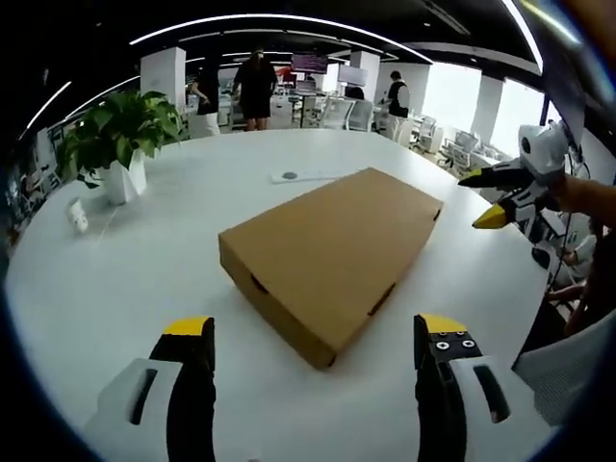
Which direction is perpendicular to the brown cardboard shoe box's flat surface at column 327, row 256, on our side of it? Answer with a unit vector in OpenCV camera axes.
[0.07, -0.75, -0.65]
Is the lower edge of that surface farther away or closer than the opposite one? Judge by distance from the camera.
Closer.
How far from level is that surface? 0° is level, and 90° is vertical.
1°.
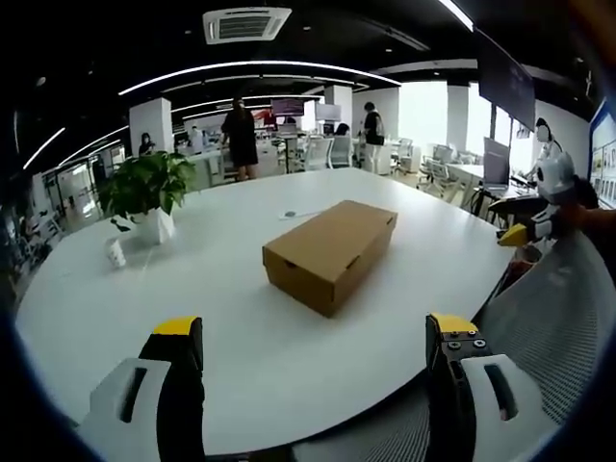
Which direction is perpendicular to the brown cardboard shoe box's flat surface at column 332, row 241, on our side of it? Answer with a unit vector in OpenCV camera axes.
[-0.03, -0.87, -0.50]
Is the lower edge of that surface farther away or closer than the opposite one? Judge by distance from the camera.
Closer.
